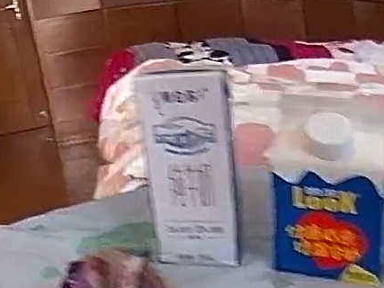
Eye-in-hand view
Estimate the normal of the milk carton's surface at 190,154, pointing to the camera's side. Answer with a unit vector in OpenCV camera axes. x=-0.16, y=0.26, z=-0.95
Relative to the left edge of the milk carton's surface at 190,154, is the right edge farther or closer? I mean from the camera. Closer
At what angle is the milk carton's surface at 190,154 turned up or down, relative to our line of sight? 16° down
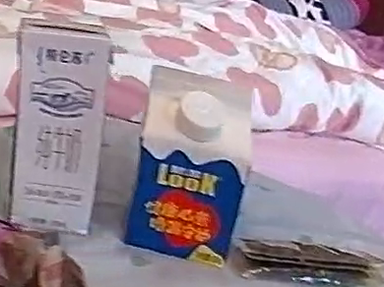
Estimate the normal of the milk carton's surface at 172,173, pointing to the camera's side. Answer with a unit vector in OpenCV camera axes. x=0.05, y=0.32, z=-0.95
